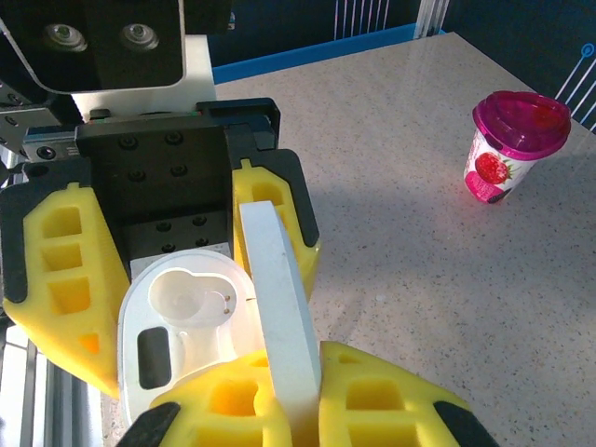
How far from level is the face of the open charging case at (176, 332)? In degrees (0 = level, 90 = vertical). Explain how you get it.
Normal (right, down, forward): [0.11, -0.48, -0.87]
Up: [-0.02, -0.61, -0.79]
Result: 12 degrees
